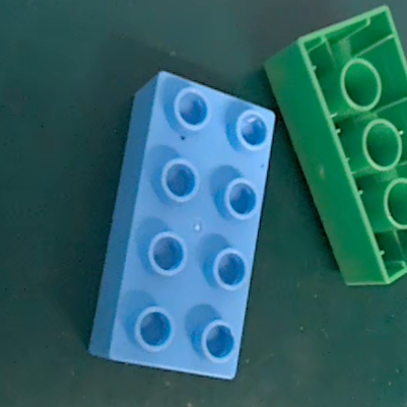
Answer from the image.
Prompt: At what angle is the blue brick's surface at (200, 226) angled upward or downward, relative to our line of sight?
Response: 4° up

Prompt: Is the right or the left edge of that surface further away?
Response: Right

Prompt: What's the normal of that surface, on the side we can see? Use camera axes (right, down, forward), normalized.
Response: (0.42, -0.10, -0.90)

